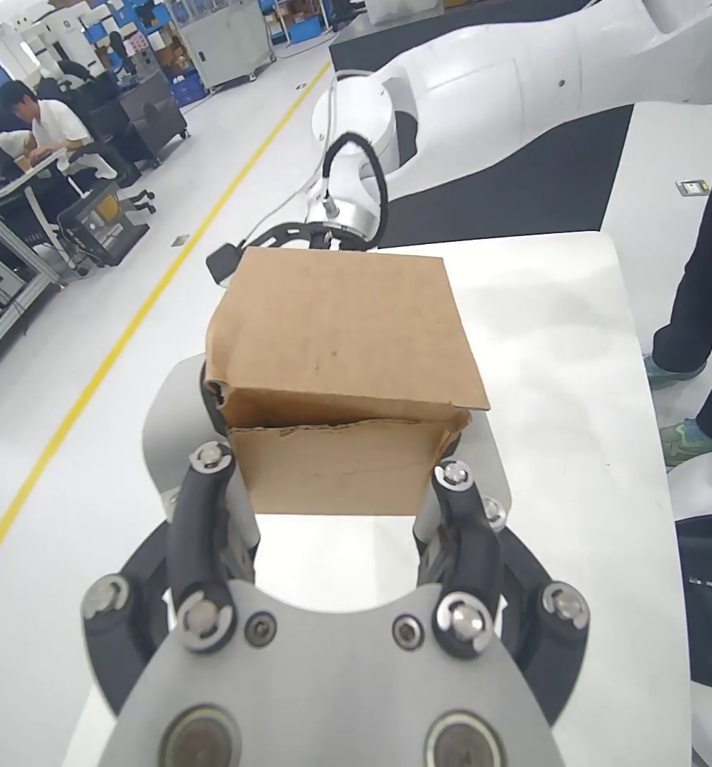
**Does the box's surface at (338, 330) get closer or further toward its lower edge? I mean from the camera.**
closer

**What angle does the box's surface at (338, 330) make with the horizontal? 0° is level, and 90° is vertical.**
22°

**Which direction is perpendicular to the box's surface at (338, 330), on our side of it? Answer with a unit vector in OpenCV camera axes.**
(0.11, -0.67, -0.74)

